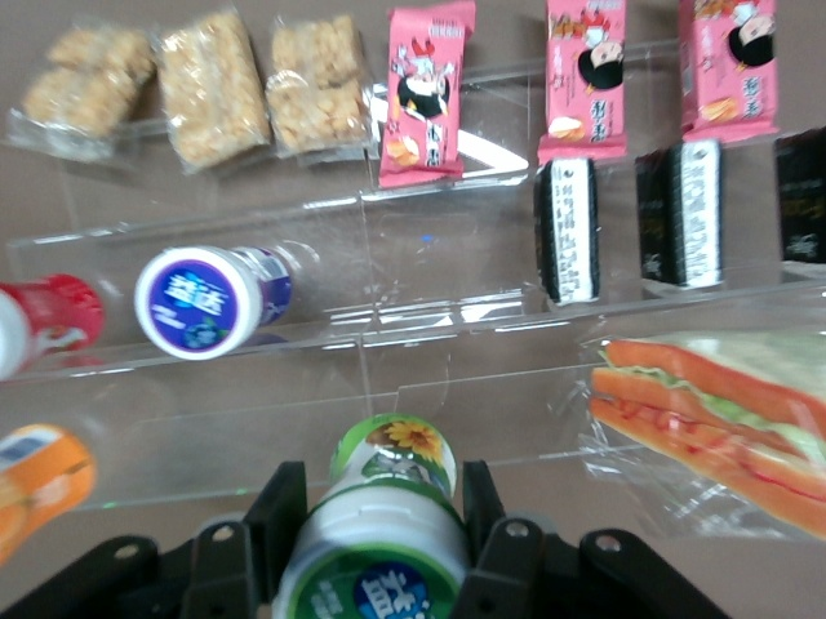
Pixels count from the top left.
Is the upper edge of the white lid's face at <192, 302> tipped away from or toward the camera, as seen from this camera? Toward the camera.
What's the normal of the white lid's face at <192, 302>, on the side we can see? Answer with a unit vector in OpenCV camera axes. (-0.03, 0.14, -0.99)
